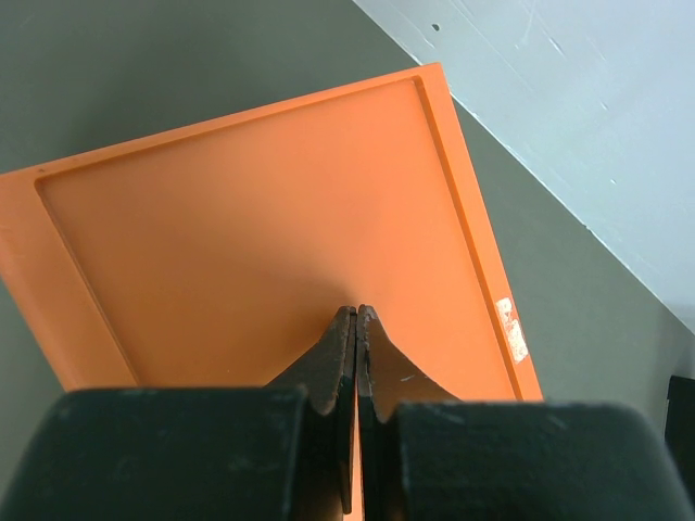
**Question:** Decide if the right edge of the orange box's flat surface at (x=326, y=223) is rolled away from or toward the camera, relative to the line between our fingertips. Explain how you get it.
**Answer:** Normal (right, down, forward): [0.45, -0.03, -0.89]
Line between the fingertips: [1.00, 0.00, -0.03]
Result: Away from the camera

